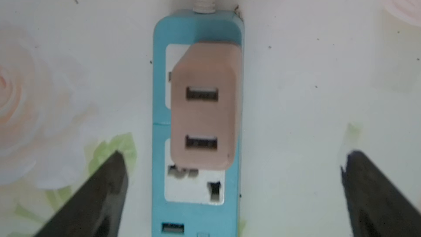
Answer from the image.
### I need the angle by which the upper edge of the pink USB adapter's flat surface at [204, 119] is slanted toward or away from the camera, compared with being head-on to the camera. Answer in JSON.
{"direction": "toward", "degrees": 24}

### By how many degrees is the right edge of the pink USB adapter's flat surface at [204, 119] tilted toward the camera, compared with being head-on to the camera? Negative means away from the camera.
12

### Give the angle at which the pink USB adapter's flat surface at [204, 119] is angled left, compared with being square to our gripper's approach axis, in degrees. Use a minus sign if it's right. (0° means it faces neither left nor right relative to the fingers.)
5

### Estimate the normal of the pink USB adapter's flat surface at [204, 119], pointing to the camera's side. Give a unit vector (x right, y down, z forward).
[-0.17, 0.40, -0.90]

